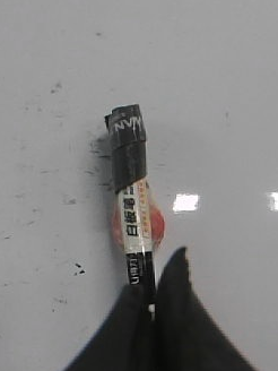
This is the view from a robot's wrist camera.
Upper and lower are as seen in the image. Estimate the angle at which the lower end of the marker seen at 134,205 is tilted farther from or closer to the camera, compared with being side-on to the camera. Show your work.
Ends: lower 144,304; upper 123,106
Axis, upper to lower (right, down, forward): x=0.10, y=0.99, z=-0.11
Result: 5 degrees closer.
